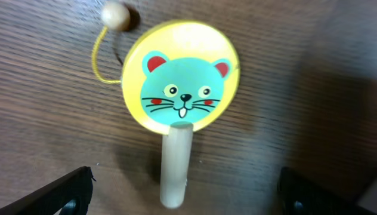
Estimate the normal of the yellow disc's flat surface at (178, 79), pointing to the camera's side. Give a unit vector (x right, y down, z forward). [0.29, 0.47, -0.83]
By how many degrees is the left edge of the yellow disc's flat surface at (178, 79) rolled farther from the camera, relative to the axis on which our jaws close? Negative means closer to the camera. -16
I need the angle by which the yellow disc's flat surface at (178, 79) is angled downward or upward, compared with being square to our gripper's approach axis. 3 degrees down
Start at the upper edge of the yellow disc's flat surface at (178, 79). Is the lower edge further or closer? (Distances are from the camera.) further
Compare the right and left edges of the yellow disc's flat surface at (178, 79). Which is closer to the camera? left
